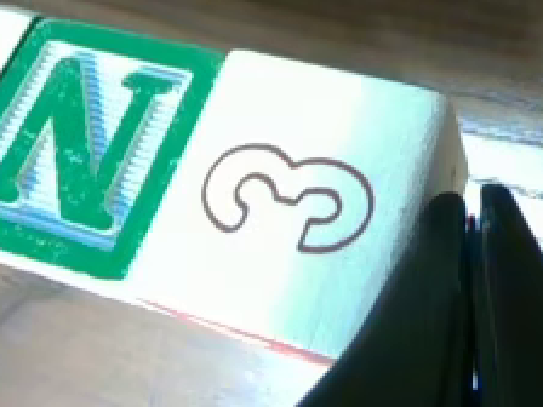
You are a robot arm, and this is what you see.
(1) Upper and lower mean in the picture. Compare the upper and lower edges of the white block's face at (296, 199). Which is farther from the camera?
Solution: upper
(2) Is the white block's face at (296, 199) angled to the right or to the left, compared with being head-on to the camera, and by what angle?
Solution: left by 17°
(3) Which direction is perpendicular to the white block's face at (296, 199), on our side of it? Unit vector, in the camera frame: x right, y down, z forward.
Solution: x=-0.31, y=-0.23, z=-0.92
